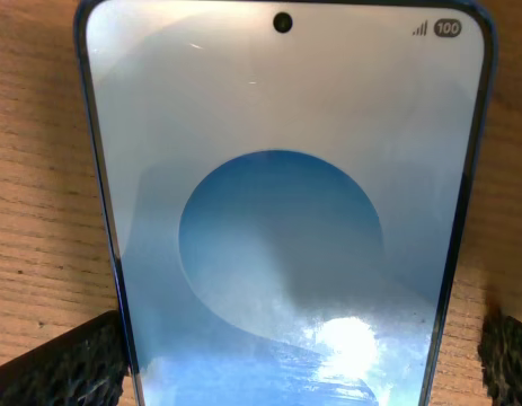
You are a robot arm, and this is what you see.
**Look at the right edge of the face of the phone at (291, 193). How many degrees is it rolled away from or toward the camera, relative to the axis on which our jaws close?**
0 degrees

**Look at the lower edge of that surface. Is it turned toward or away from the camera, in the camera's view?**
away from the camera

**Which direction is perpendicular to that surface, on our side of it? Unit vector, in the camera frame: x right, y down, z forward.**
[-0.13, 0.35, -0.93]

